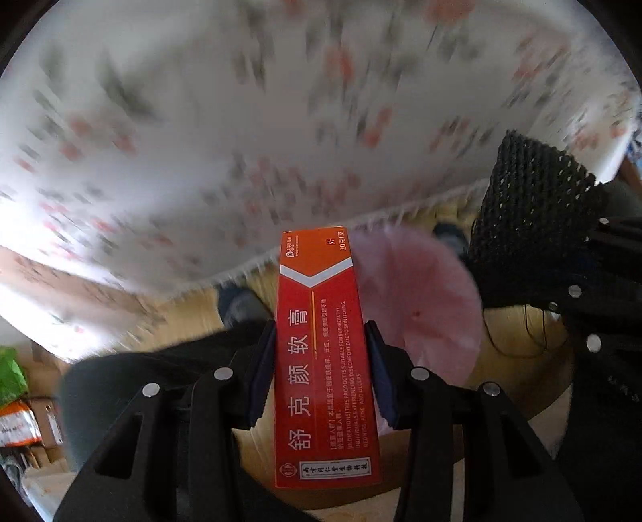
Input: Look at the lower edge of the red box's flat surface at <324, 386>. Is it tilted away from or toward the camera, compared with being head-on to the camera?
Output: toward
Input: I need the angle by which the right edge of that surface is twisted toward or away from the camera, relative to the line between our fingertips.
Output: toward by 7 degrees
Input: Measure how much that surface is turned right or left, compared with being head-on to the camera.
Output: left by 5 degrees
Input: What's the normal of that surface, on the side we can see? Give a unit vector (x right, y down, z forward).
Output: (-0.09, -0.68, -0.73)
